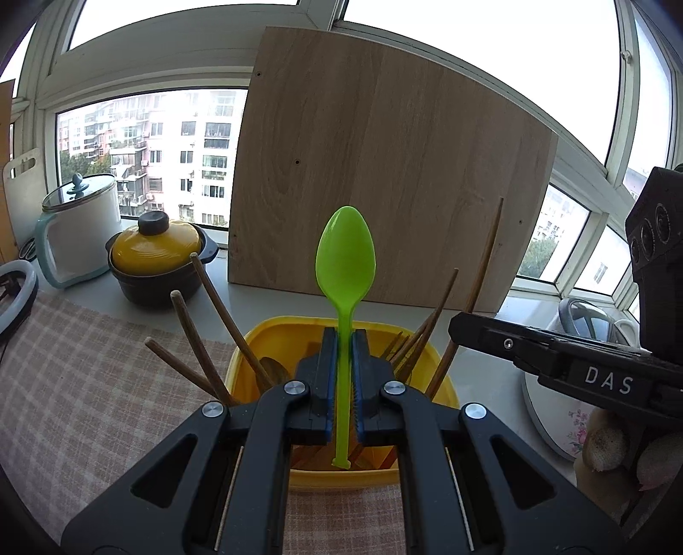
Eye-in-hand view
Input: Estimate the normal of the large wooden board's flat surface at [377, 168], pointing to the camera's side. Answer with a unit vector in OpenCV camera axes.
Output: [0.10, 0.48, -0.87]
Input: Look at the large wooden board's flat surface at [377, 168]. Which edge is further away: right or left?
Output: right
